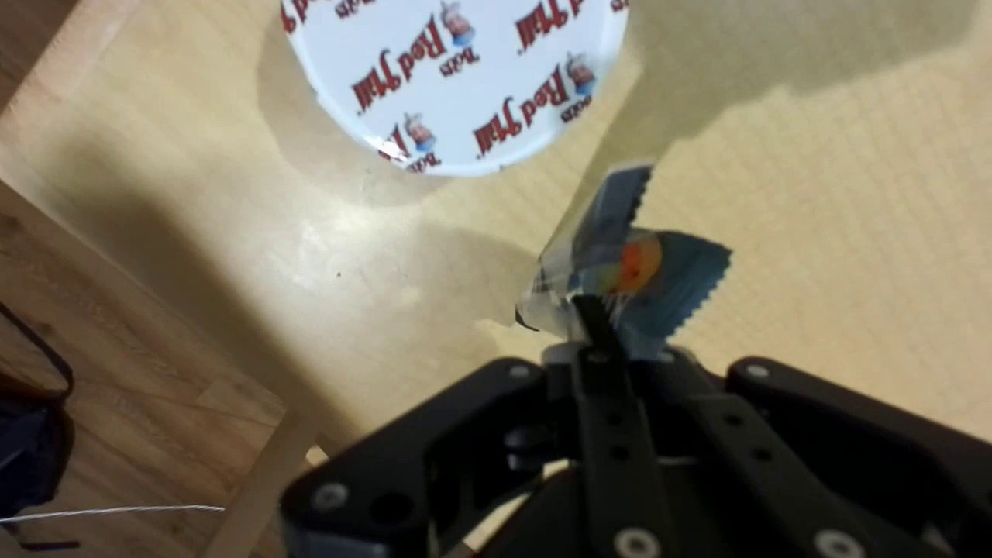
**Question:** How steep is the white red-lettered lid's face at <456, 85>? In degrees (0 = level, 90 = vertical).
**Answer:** 1 degree

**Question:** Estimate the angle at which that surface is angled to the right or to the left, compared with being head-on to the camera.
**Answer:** 6 degrees left

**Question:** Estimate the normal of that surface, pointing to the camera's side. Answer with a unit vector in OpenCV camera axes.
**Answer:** [-0.03, 0.43, -0.90]

